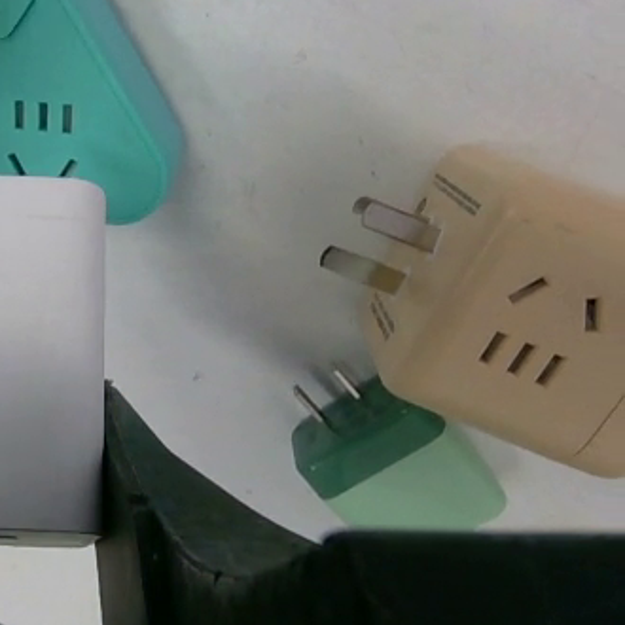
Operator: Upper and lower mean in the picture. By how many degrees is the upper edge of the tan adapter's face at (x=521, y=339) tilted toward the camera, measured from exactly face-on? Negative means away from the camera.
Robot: 22
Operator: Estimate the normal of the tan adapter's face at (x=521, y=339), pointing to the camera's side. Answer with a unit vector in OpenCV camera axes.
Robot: x=0.07, y=0.33, z=-0.94
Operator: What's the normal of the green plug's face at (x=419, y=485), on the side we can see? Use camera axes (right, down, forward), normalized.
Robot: x=0.12, y=0.37, z=-0.92
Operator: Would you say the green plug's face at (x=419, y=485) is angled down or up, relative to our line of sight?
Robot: Down
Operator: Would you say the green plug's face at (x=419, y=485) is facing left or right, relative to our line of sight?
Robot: Right
